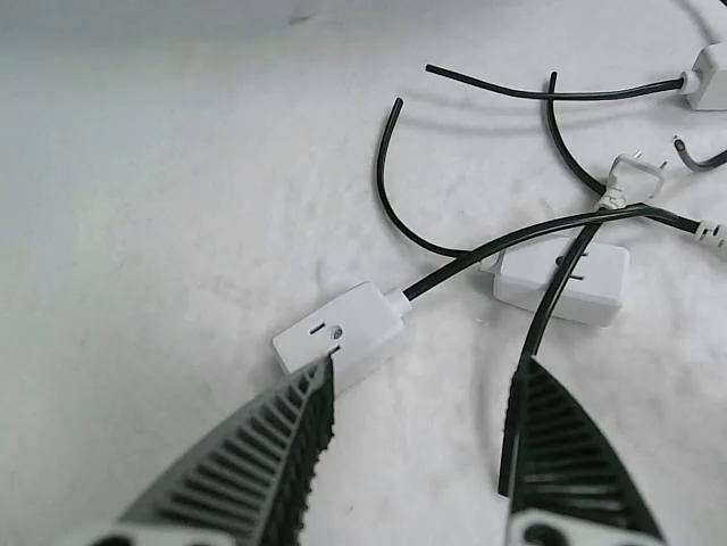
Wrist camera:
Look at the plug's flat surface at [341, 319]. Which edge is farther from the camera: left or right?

The left edge.

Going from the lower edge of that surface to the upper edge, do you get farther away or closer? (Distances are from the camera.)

Farther away.

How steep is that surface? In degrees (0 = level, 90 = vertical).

3°.

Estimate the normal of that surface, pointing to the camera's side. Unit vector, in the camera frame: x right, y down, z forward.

[-0.10, -0.47, -0.88]

